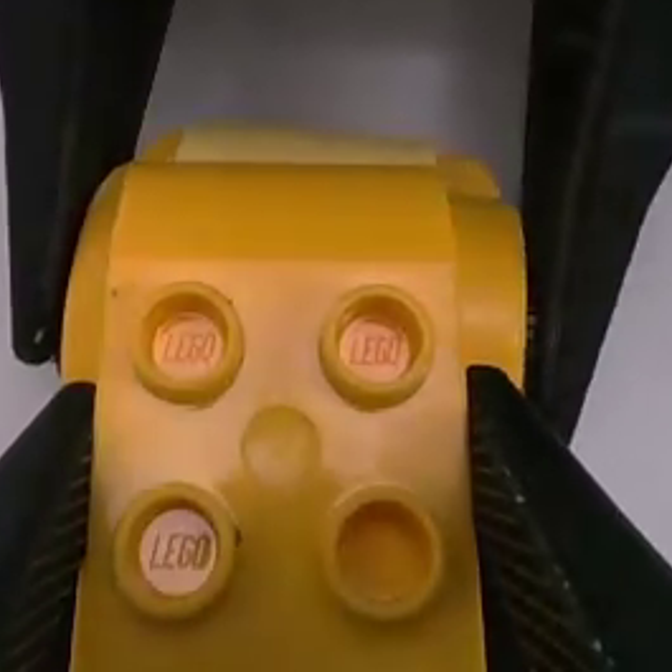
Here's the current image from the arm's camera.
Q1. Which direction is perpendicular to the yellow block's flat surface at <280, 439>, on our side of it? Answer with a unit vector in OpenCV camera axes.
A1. (0.03, -0.23, -0.97)

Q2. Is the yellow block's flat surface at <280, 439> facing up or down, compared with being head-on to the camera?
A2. up

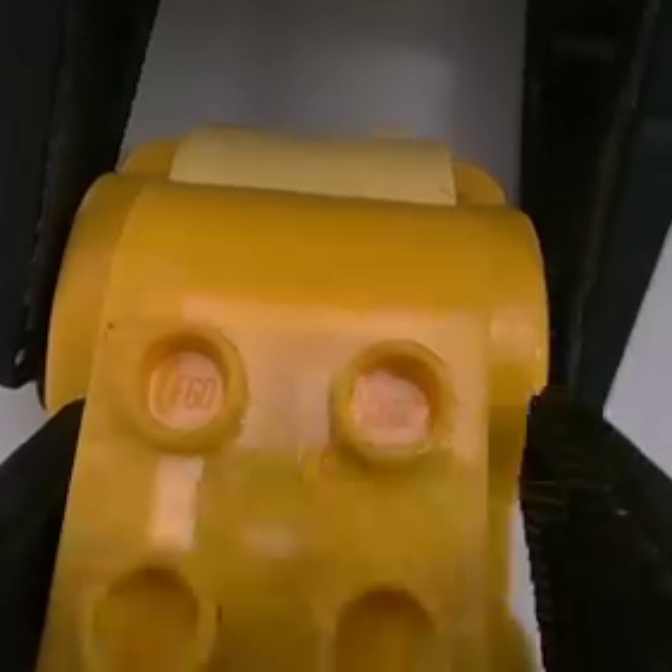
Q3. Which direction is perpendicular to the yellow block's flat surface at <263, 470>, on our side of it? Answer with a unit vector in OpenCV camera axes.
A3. (0.08, -0.19, -0.98)

